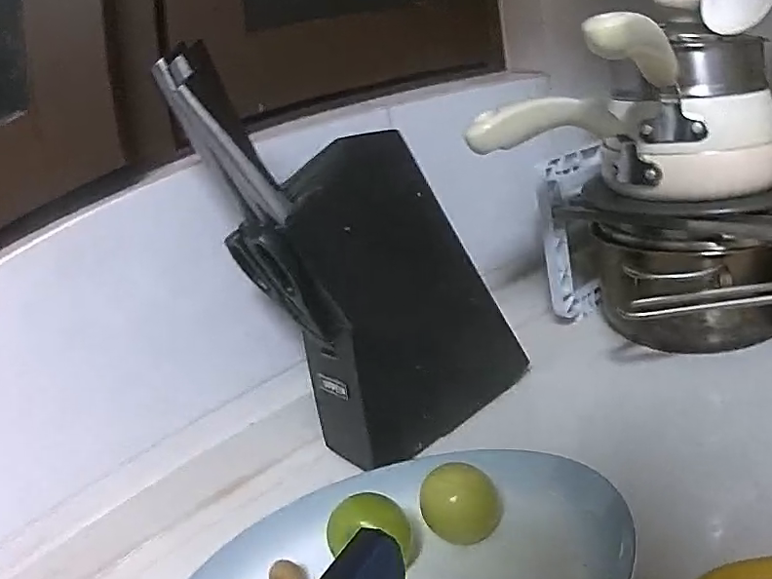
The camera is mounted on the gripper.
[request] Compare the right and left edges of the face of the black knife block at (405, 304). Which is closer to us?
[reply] the left edge
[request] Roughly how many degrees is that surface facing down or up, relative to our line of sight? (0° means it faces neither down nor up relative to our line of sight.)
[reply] down by 12 degrees
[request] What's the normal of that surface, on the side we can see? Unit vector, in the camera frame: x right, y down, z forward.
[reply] (0.54, 0.15, -0.83)
